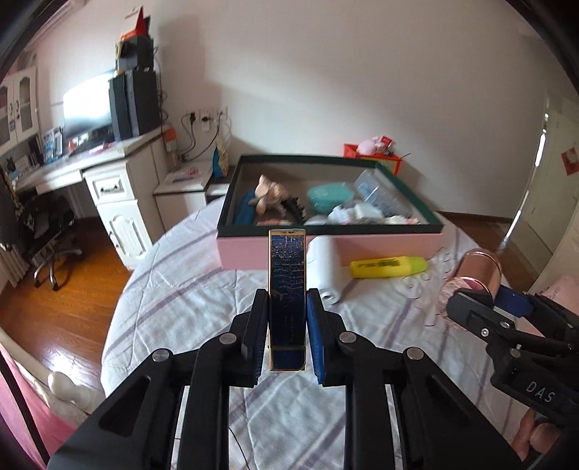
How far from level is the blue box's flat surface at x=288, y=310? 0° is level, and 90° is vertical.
36°
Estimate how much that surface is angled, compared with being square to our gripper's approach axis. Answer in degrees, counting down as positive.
-31
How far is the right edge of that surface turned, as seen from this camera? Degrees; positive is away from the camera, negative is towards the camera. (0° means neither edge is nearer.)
0
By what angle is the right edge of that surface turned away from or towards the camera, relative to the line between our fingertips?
towards by 2°
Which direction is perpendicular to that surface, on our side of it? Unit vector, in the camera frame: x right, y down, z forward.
(0.00, -0.28, -0.96)
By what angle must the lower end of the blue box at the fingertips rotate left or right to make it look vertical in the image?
turn it left by 1°
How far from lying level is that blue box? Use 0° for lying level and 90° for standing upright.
35°
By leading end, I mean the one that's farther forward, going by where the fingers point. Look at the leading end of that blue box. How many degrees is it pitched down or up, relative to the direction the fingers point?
up by 58°
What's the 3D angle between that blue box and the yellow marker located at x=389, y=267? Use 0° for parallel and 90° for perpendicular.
89°
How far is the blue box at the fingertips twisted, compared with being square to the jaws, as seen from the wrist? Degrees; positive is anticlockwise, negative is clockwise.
1
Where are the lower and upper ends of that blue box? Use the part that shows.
x=288, y=371 and x=286, y=228
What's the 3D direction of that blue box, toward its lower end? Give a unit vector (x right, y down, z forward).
(0.02, 0.96, -0.30)
